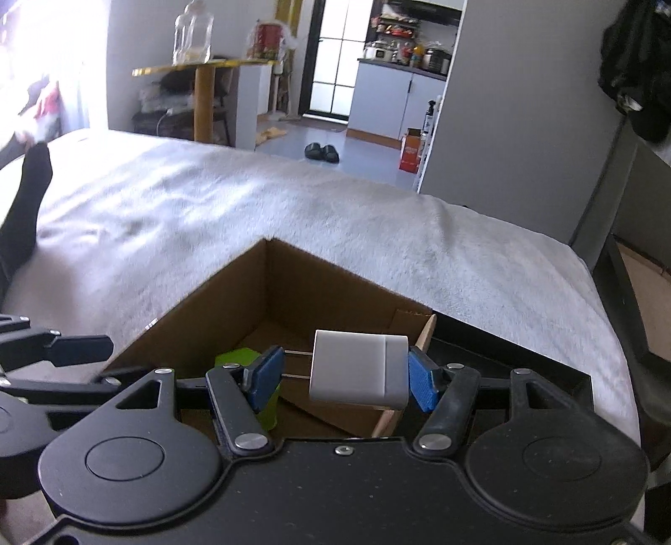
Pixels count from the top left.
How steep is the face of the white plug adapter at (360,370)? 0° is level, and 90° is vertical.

24 degrees

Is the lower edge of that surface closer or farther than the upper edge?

closer

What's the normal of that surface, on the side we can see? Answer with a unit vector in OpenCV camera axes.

x=-0.02, y=-0.50, z=-0.87

